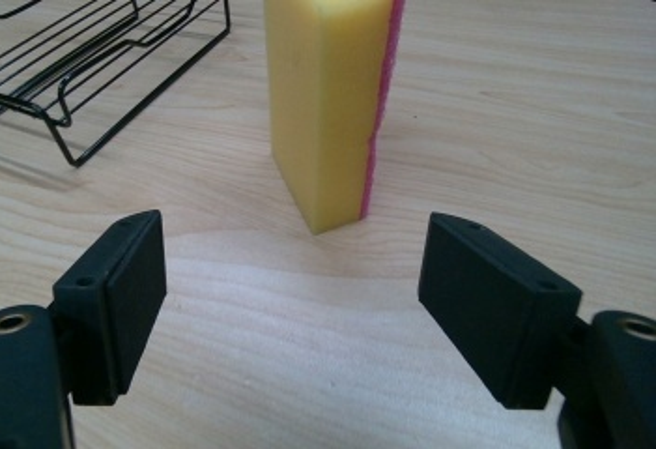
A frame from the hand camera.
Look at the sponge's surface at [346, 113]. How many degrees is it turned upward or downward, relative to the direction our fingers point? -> down by 29 degrees
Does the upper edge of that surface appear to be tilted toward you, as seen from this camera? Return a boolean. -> true
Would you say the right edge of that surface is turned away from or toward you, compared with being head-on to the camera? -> away
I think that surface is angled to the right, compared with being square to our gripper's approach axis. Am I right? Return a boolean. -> true
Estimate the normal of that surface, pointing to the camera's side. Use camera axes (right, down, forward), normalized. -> (0.31, 0.72, -0.62)
